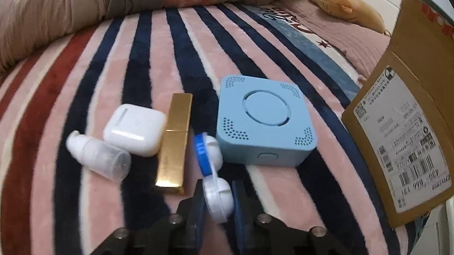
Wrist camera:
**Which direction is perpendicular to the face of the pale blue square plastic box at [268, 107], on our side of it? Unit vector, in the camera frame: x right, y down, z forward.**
[0.11, -0.62, -0.78]

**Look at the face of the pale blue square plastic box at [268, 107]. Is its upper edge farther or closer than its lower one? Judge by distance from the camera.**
Farther

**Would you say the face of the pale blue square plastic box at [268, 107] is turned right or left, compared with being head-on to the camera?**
Right

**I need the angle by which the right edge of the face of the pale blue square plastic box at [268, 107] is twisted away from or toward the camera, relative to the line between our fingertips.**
4° away

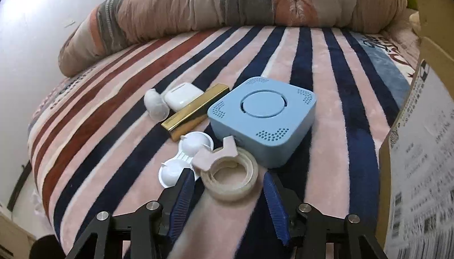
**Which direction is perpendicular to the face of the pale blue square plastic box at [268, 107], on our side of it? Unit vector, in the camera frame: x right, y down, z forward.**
[-0.20, -0.70, -0.68]

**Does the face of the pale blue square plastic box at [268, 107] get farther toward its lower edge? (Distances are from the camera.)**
No

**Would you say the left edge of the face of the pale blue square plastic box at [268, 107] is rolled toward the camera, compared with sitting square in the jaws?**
No

